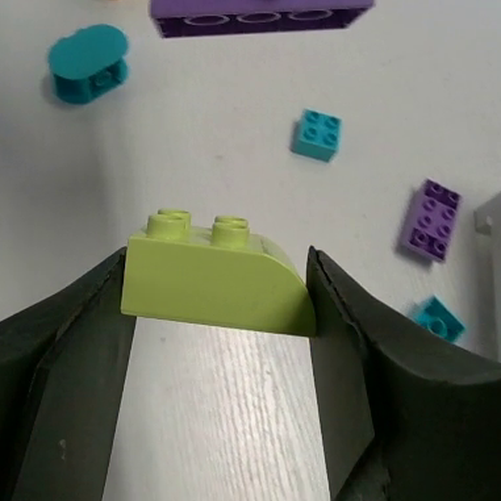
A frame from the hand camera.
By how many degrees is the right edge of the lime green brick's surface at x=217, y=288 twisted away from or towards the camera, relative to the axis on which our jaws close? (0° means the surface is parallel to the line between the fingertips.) away from the camera by 1 deg
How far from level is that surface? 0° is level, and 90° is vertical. 32 deg
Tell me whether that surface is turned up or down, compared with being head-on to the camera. down
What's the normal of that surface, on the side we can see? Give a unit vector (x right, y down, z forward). [0.03, 0.18, -0.98]
